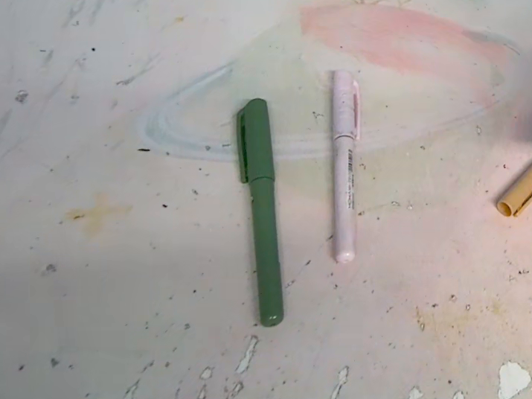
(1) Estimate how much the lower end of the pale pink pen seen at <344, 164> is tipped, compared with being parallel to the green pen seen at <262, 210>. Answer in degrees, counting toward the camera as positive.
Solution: 1
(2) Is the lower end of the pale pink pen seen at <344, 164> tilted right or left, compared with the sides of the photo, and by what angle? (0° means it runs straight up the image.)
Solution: 1° left
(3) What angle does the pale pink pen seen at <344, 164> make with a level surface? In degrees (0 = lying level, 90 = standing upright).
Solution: 0°
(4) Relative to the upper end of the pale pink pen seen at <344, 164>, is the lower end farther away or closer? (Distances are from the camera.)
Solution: Closer
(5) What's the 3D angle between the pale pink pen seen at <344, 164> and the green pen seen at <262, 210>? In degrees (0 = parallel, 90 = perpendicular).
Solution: 10°
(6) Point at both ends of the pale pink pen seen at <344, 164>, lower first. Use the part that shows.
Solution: <342, 262> and <347, 70>
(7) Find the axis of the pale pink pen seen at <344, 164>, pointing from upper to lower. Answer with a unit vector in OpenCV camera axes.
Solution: [-0.05, 0.85, -0.53]
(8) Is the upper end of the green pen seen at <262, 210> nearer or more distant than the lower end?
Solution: More distant
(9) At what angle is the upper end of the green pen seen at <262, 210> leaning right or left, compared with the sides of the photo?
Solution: 6° left
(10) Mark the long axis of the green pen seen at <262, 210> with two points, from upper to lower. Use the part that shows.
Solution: <250, 98> and <275, 325>
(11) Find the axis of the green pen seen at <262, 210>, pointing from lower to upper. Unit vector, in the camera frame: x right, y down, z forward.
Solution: [-0.12, -0.84, 0.53]
